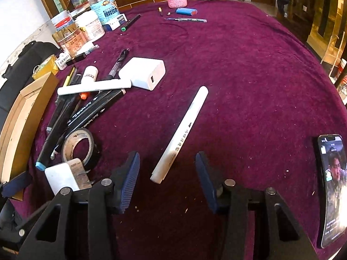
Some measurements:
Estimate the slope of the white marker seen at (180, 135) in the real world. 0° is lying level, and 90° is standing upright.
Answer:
0°
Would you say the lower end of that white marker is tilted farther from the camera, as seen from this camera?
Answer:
no
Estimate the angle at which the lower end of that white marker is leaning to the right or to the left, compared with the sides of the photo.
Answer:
left by 28°
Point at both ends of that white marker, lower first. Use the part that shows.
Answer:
(154, 182) and (205, 86)
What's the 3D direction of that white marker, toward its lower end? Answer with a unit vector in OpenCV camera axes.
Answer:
(-0.46, 0.81, -0.35)
